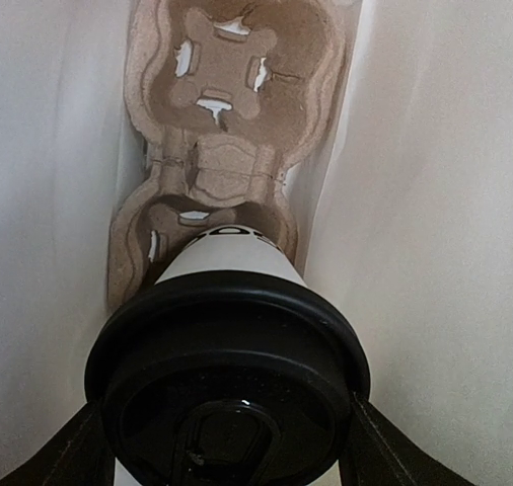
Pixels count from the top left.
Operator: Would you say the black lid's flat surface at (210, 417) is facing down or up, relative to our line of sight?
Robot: Down.
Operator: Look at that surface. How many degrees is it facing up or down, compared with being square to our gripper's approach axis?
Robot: 10° up.
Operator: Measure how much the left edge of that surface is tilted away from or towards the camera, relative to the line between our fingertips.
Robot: 1° away.
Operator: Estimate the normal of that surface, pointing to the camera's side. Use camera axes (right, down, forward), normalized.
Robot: (0.08, 0.27, -0.96)
